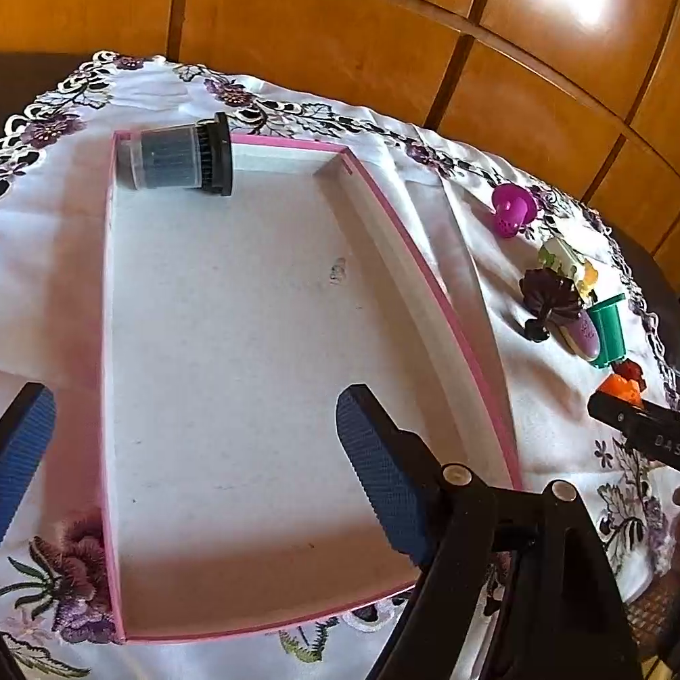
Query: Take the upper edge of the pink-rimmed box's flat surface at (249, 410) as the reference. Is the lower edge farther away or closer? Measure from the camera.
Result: closer
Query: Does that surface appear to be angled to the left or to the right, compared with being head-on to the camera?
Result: to the right
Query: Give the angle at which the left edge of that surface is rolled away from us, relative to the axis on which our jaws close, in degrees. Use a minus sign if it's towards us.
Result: -6
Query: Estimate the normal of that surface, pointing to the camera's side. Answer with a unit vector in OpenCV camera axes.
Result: (0.38, -0.53, -0.76)
